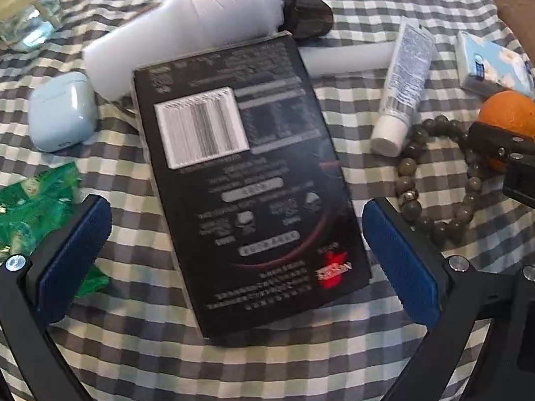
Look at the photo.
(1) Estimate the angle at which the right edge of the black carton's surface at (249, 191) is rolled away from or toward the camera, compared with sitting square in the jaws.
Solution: 4° away.
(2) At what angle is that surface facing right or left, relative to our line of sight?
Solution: 7° right.
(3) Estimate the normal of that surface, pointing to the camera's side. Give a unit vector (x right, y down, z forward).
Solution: (0.18, 0.01, -0.98)
